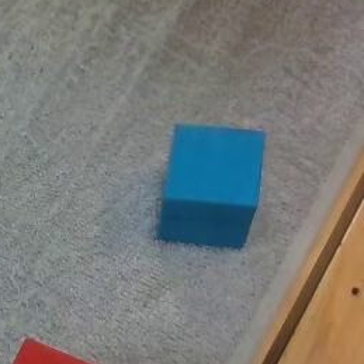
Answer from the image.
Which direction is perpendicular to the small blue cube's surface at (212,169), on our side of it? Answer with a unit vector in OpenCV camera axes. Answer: [0.04, -0.48, -0.88]
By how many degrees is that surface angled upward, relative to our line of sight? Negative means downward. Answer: 29
